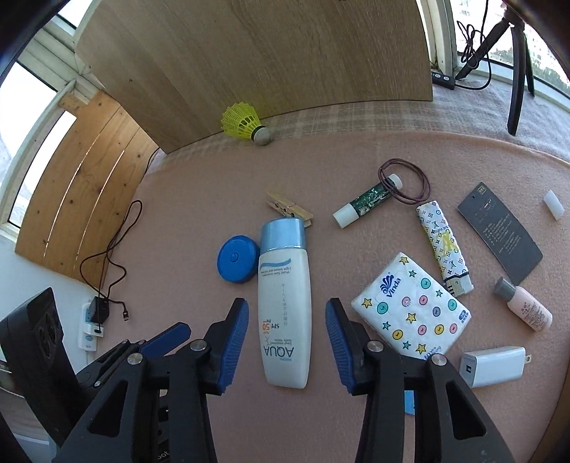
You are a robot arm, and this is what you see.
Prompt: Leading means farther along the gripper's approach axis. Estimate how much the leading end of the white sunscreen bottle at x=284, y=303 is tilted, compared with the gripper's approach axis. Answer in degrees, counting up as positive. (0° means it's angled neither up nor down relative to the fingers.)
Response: 56

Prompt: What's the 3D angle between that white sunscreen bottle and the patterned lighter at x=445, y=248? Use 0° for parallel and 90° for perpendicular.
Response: 9°

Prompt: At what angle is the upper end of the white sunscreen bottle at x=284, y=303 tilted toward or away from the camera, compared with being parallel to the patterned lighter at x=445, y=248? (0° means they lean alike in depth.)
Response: toward the camera by 6°

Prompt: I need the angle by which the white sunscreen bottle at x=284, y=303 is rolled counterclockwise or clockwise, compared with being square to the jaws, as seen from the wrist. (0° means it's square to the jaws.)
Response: counterclockwise by 3°

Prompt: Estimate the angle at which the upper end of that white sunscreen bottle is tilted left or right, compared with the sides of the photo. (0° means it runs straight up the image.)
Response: left by 2°

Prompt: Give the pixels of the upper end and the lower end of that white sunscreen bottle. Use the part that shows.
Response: x=281, y=217 and x=287, y=389

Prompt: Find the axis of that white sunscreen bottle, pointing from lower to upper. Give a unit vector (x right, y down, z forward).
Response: (-0.04, -0.92, 0.39)

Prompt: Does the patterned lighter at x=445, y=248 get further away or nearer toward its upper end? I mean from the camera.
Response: further away

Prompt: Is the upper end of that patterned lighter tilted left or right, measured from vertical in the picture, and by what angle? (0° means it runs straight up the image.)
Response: left by 21°

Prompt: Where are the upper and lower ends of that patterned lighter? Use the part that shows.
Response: x=425, y=202 and x=461, y=295

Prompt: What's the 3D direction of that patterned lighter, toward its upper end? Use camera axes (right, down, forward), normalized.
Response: (-0.14, -0.87, 0.48)

